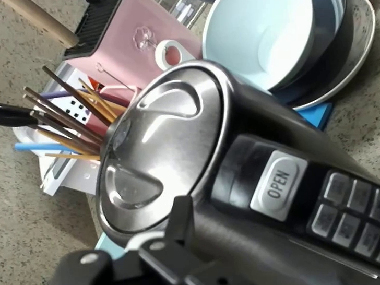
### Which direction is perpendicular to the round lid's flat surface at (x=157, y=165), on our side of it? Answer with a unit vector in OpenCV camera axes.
(-0.69, -0.38, -0.62)

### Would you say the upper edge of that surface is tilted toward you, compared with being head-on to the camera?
no

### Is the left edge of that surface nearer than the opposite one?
no

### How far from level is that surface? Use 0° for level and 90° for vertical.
4 deg

